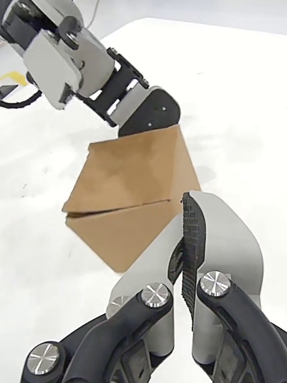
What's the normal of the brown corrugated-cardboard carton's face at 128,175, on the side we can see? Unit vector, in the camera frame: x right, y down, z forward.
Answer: x=-0.37, y=-0.67, z=-0.65
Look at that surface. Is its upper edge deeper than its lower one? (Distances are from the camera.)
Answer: Yes
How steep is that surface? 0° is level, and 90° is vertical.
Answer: 2 deg
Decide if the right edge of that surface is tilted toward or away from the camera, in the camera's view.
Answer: Toward
